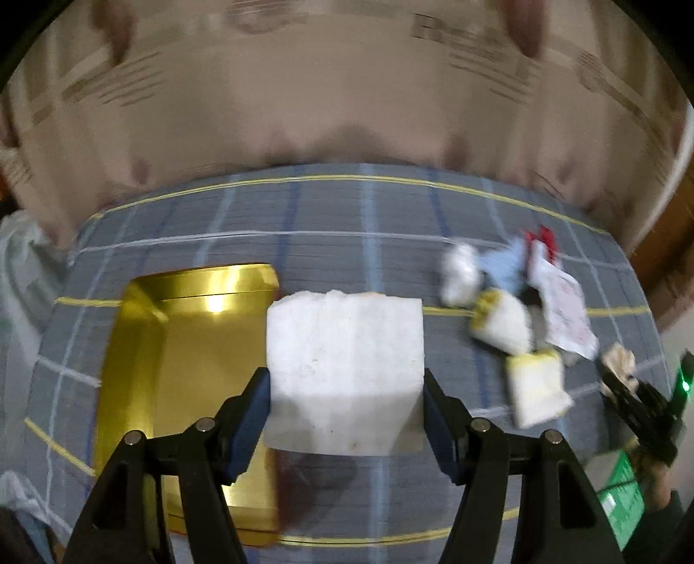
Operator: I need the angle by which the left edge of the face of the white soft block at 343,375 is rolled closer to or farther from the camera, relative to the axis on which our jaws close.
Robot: Farther by 6 degrees
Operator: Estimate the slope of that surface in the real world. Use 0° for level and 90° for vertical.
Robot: 18 degrees
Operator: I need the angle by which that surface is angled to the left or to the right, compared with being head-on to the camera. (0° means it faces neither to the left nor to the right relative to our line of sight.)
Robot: Left by 5 degrees
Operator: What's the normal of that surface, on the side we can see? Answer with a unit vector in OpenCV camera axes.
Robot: [-0.08, -0.32, -0.94]
